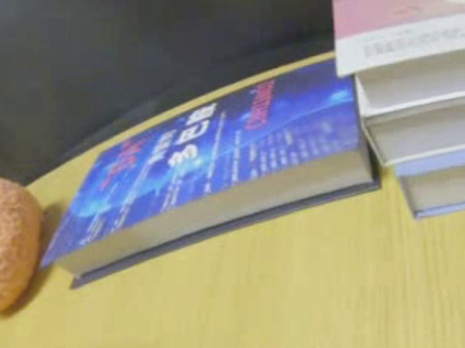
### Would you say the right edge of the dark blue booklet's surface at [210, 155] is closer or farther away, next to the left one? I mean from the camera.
Closer

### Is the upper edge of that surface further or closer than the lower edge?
Further

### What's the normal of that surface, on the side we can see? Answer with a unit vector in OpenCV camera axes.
x=-0.52, y=-0.70, z=-0.49

